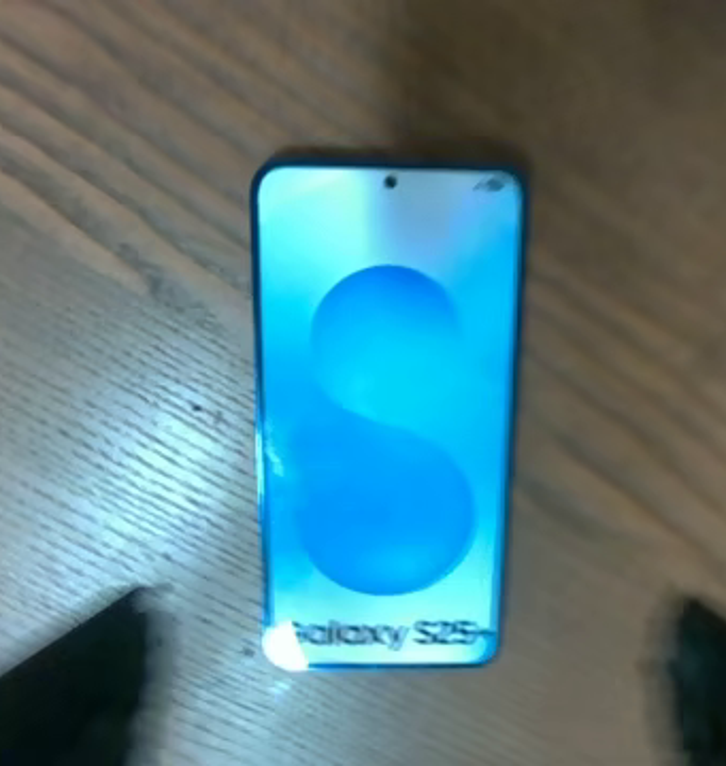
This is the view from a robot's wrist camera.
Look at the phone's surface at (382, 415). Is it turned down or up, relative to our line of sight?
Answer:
down
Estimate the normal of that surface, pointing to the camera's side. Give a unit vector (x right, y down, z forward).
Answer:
x=-0.02, y=0.25, z=-0.97
